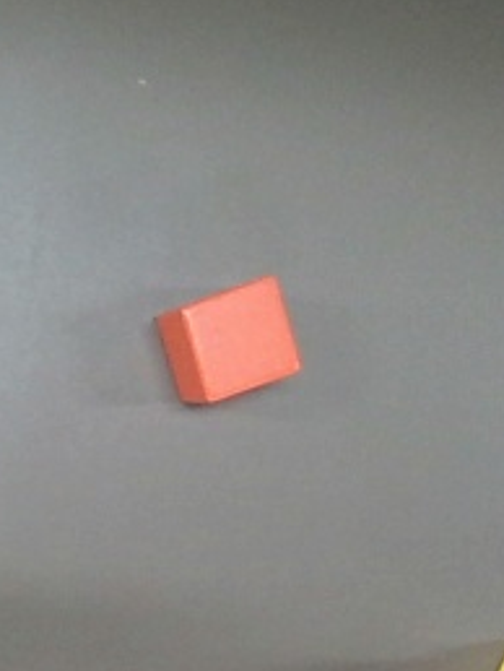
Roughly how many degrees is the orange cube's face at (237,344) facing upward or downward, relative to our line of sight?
Down by 2 degrees.

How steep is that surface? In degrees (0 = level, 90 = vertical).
3 degrees.

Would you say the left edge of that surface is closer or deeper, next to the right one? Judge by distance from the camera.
Closer.

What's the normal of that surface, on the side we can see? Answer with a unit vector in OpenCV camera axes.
(0.35, 0.02, -0.94)

